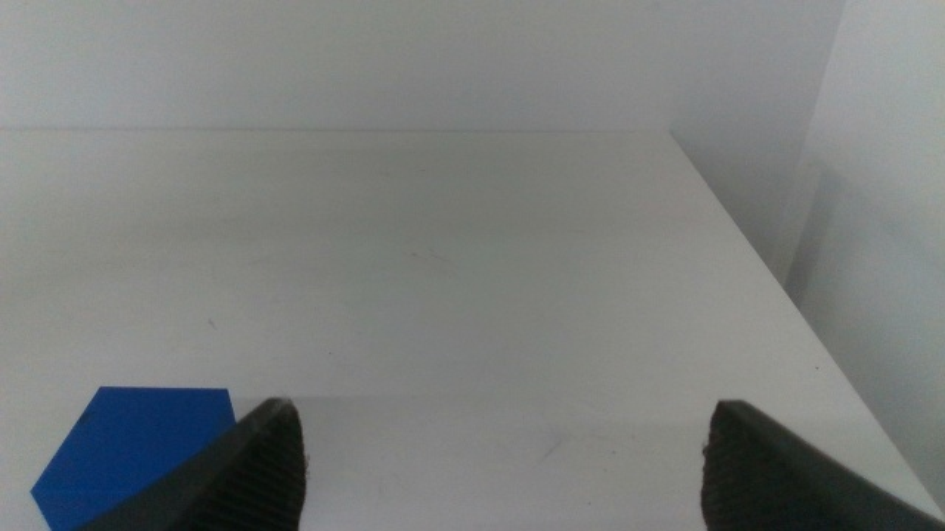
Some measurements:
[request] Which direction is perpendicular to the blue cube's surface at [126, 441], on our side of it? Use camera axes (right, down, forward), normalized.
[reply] [0.00, -0.84, -0.54]
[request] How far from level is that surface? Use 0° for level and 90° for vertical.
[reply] 1 degree
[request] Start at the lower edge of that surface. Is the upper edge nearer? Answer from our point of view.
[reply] No
